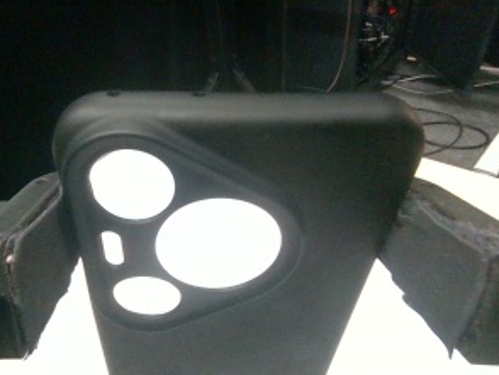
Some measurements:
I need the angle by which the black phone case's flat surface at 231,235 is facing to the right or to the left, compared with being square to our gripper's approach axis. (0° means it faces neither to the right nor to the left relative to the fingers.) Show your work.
Normal (right, down, forward): [0.16, 0.49, -0.86]
Fingers: [-0.16, -0.35, 0.92]
Result: 1° to the right.
